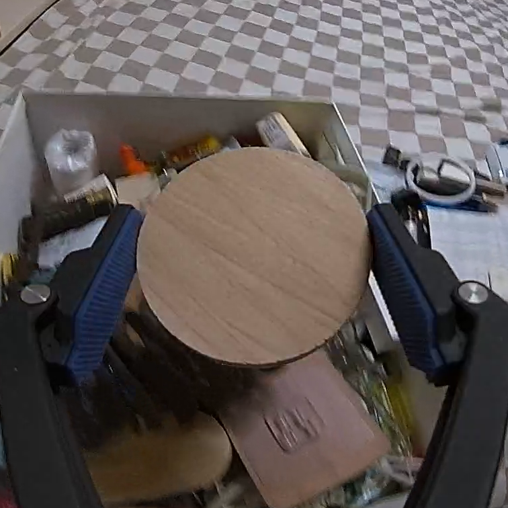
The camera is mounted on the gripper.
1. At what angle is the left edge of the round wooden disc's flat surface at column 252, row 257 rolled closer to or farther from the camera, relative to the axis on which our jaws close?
3° farther from the camera
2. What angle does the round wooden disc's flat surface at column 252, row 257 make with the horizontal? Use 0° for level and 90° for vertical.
14°
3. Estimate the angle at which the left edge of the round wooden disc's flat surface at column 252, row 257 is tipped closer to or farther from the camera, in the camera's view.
2° farther from the camera
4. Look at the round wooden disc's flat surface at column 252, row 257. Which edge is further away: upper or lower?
the upper edge
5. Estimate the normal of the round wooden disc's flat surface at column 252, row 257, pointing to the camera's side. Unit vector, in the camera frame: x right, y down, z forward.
x=-0.04, y=-0.31, z=-0.95
